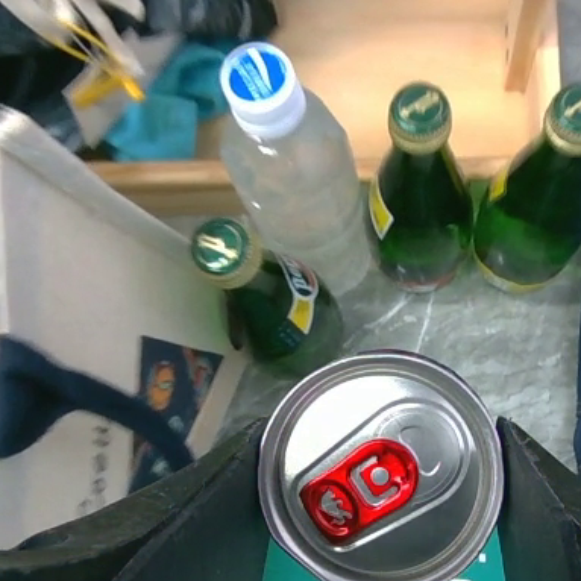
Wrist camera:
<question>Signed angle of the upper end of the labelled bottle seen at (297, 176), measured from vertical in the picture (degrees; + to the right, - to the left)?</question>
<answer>-25</answer>
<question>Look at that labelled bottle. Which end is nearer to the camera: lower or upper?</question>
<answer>the upper end</answer>
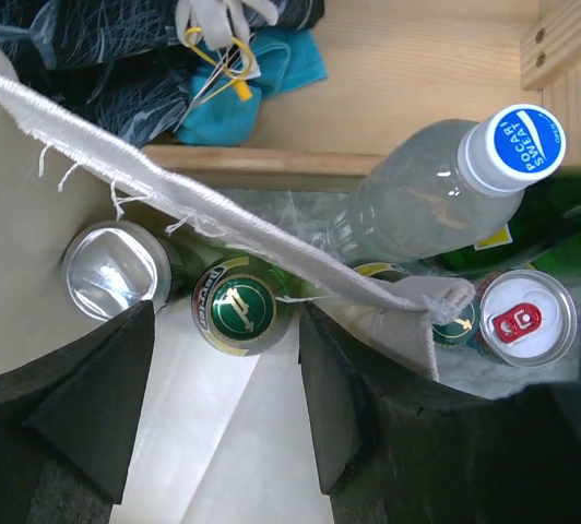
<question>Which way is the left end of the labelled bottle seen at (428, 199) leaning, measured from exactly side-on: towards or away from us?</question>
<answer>away from us</answer>
